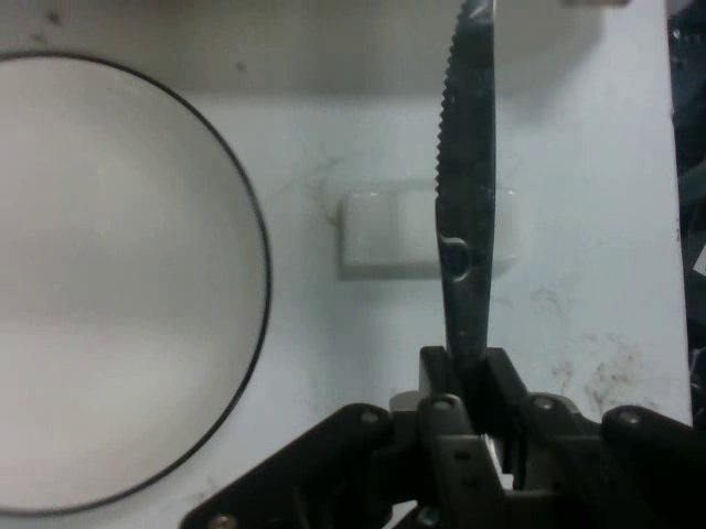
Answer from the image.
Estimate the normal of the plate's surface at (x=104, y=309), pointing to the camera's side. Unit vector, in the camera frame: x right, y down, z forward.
(-0.01, -0.09, -1.00)
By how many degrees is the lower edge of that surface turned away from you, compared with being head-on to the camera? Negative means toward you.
-1
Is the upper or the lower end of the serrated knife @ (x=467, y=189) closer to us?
Upper
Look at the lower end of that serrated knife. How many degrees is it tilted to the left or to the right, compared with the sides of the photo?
Left by 1°
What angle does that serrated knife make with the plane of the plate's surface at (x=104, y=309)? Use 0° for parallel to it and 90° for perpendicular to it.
19°
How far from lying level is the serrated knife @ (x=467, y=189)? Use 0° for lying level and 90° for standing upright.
20°
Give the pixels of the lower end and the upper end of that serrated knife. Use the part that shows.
(x=465, y=365) and (x=471, y=0)
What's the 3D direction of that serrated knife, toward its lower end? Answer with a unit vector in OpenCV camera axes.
(0.03, 0.97, 0.25)
